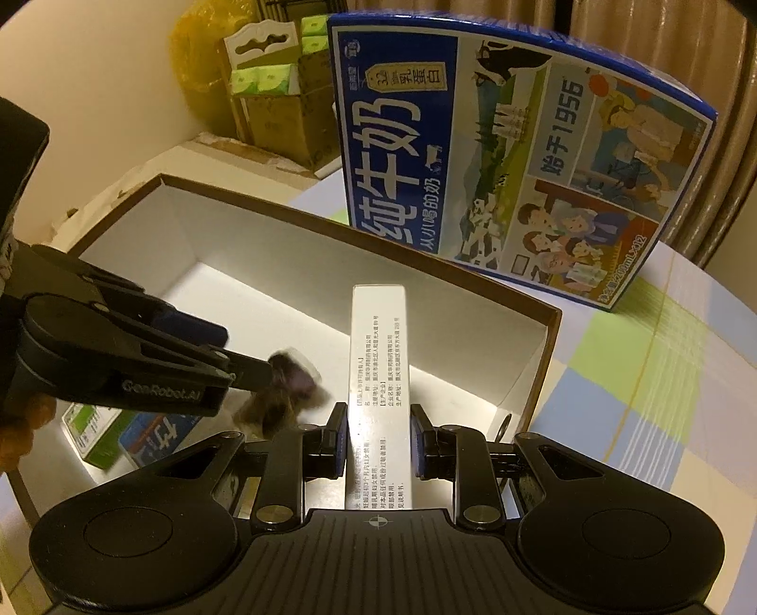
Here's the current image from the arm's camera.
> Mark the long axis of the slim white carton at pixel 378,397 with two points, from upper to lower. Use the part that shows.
374,284 and 381,510
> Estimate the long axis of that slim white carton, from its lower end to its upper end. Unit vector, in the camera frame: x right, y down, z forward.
(-0.03, -0.84, 0.54)
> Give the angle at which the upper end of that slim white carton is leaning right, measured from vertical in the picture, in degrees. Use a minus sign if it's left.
-2
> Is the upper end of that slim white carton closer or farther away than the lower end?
farther away
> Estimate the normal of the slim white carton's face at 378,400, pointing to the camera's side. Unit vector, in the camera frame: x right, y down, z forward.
(-0.03, -0.54, -0.84)
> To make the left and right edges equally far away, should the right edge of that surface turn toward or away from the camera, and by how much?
turn it 2 degrees away from the camera
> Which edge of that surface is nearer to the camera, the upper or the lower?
lower
